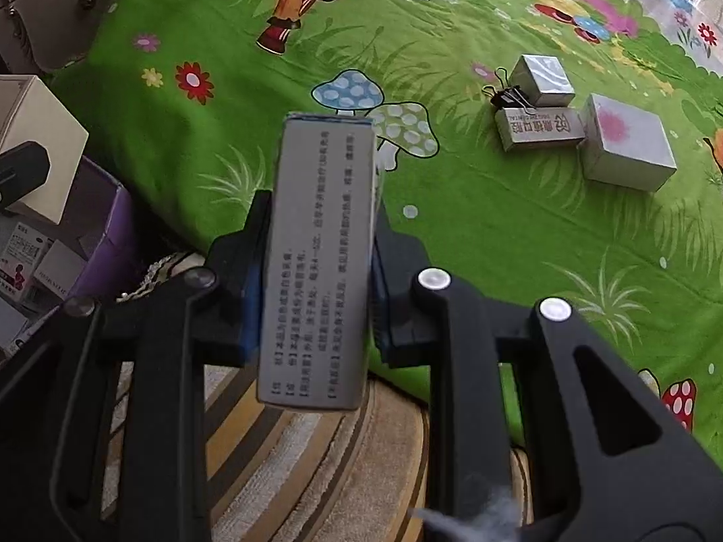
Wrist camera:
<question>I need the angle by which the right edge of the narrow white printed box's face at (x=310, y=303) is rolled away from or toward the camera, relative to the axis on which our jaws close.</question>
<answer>1° away</answer>
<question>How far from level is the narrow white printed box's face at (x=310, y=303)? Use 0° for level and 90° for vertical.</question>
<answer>8°</answer>
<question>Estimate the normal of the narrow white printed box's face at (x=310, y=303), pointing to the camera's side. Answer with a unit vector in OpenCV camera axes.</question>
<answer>[0.12, -0.17, -0.98]</answer>
